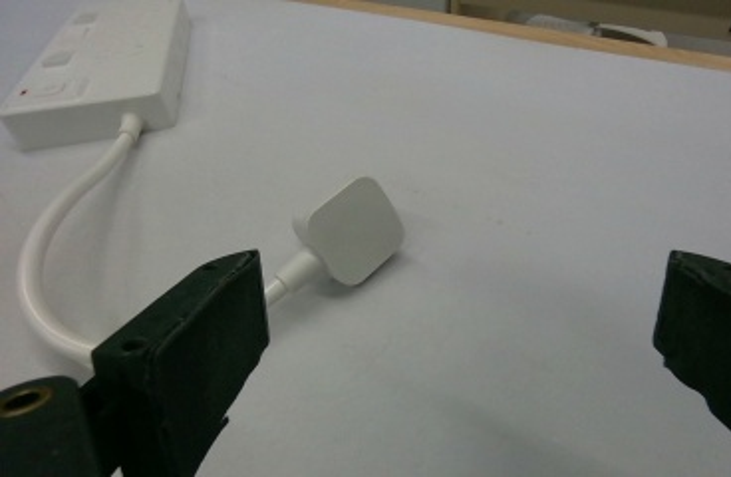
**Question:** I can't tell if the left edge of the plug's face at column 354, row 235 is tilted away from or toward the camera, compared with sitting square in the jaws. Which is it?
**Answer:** Toward the camera.

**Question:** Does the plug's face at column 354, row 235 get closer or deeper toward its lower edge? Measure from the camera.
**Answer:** Deeper.

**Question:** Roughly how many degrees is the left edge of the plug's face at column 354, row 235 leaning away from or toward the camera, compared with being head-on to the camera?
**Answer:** Toward the camera by 28°.

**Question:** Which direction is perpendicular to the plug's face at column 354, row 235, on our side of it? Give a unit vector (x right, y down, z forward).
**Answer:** (0.48, 0.14, -0.87)

